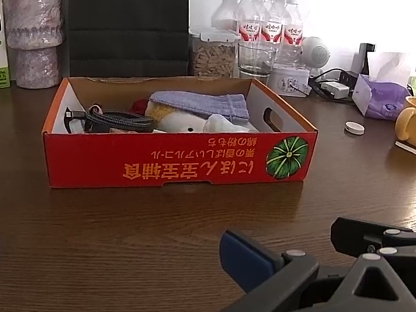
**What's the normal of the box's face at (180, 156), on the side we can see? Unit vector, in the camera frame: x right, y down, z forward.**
(0.24, 0.52, -0.82)

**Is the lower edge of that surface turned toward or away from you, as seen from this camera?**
Away from me

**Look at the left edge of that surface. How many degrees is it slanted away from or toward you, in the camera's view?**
12 degrees toward me

